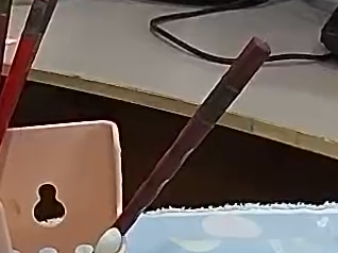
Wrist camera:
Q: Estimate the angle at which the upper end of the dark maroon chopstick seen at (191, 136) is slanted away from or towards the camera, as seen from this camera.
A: Towards by 30 degrees
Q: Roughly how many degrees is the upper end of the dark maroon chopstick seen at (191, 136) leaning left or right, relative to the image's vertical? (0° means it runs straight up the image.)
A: Right by 38 degrees
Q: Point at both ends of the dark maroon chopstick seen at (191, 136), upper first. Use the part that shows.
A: (263, 41) and (118, 231)
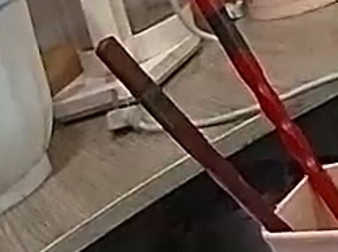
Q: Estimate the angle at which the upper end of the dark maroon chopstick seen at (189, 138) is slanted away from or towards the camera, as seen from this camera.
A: Towards by 18 degrees
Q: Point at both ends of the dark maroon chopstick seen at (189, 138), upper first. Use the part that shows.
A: (100, 39) and (283, 235)
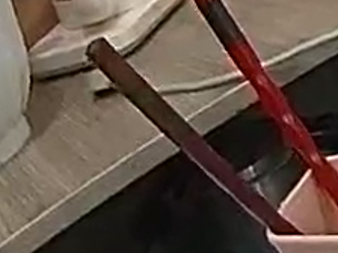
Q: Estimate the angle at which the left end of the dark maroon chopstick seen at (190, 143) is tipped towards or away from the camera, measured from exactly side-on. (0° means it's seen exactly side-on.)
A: Towards by 18 degrees
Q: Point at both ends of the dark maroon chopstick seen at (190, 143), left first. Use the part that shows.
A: (91, 42) and (293, 240)
